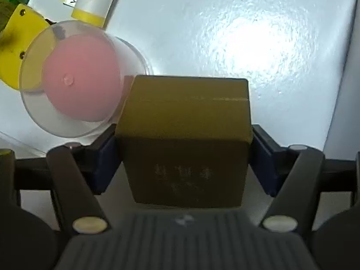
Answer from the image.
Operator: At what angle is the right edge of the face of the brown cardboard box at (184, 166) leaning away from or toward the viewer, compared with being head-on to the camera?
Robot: 5° toward
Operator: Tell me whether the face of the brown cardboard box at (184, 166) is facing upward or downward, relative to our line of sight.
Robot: down
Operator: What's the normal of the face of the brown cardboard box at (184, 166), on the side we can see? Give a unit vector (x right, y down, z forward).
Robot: [-0.07, 0.72, -0.69]
